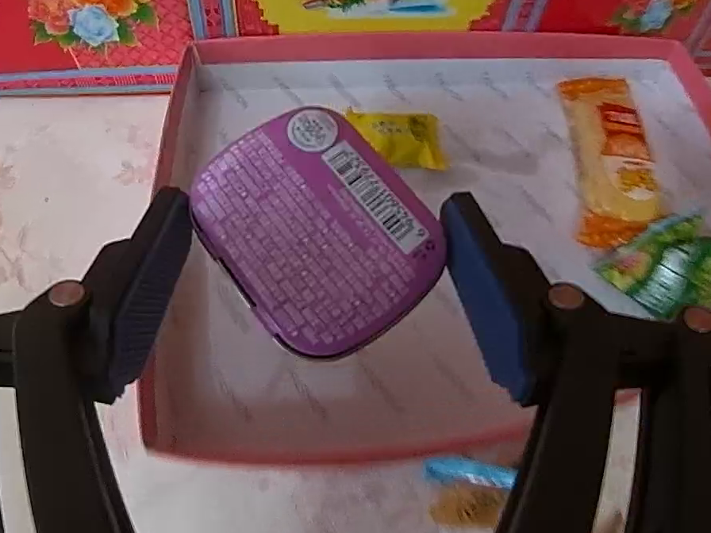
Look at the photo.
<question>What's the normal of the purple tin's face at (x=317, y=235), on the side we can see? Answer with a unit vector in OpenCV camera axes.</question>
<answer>[0.05, -0.20, -0.98]</answer>
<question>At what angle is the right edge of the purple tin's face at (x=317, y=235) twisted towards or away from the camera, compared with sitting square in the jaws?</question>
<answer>towards the camera by 2 degrees</answer>
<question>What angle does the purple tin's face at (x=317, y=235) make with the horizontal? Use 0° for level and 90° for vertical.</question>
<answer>8 degrees</answer>
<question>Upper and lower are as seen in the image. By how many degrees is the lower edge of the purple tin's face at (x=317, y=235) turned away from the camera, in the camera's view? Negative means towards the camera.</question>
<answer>-15</answer>
